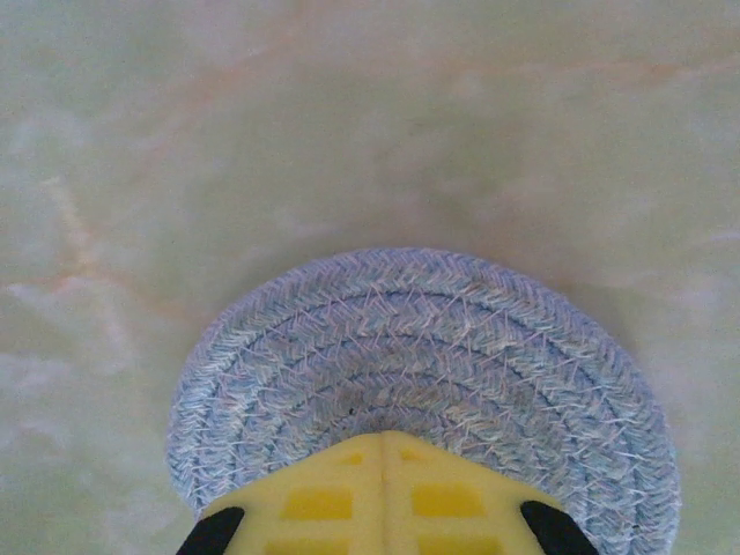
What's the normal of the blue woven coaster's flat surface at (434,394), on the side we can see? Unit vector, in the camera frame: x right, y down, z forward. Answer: (-0.13, 0.24, -0.96)
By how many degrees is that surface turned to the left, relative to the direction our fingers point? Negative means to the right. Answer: 7
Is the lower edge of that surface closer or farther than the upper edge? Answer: farther
